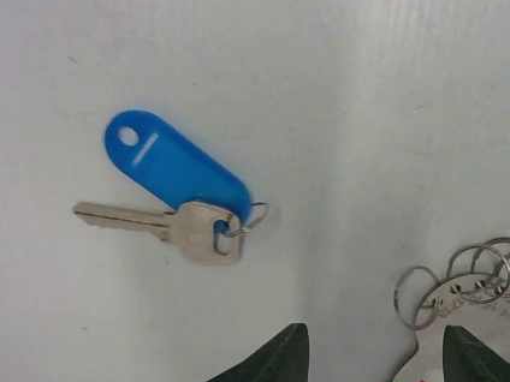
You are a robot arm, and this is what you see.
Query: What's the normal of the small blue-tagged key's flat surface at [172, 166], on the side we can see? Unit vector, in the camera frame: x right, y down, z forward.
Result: (-0.12, 0.30, -0.95)
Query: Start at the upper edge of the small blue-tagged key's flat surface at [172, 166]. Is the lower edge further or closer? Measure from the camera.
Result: Further.
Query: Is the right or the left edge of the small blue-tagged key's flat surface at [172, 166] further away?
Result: The left edge.
